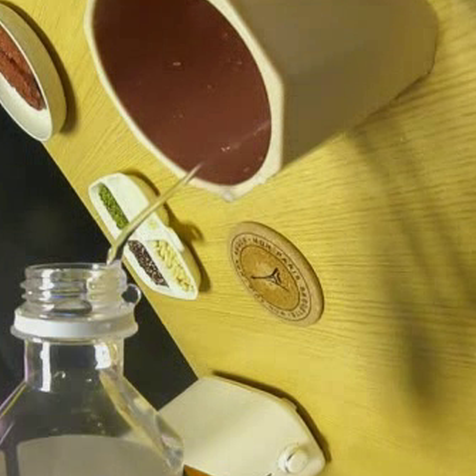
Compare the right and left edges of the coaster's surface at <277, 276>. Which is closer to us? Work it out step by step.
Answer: Normal (right, down, forward): [-0.74, 0.47, -0.49]
Result: right
